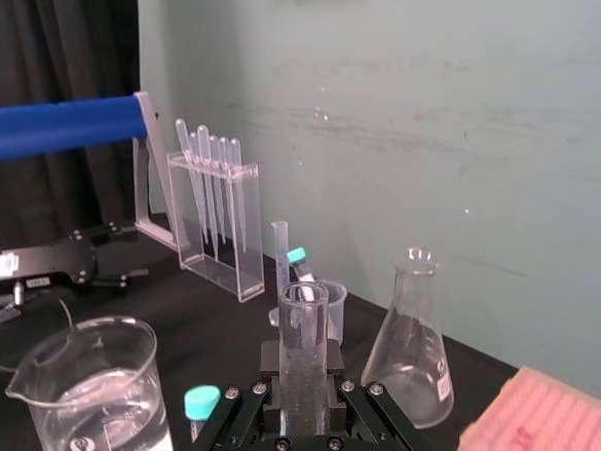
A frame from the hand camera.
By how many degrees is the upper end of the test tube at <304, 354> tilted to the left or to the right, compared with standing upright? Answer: To the right by 3°.
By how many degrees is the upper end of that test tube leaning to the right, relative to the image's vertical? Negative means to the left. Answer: 1
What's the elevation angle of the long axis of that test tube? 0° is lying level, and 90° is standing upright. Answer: 74°.
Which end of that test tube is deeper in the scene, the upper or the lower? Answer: The lower end.
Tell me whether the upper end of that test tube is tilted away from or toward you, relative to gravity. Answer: Away from me.
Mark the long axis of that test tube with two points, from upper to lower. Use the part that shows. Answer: <306, 282> and <303, 436>
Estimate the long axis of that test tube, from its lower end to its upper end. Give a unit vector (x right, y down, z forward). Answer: (0.02, -0.99, -0.12)
